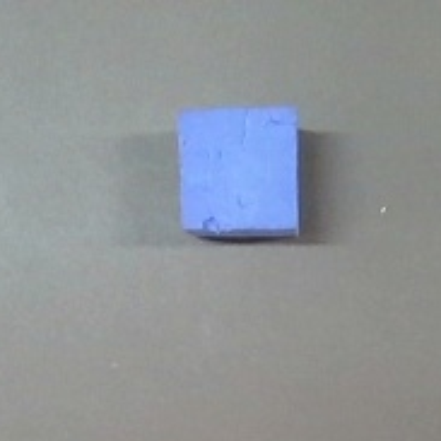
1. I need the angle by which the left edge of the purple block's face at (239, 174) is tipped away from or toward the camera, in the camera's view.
away from the camera by 2°
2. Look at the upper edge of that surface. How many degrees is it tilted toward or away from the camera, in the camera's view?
away from the camera by 5°
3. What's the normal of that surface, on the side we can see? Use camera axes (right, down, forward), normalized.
[-0.05, -0.05, -1.00]
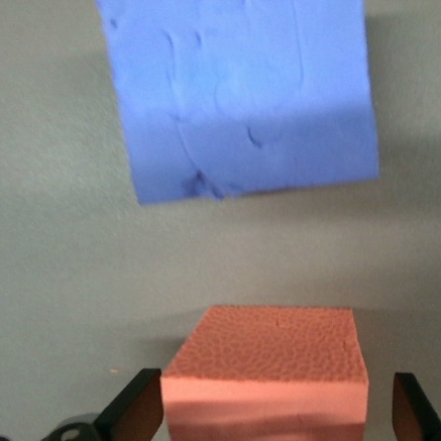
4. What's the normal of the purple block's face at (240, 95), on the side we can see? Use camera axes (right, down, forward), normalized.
[-0.16, 0.16, -0.97]
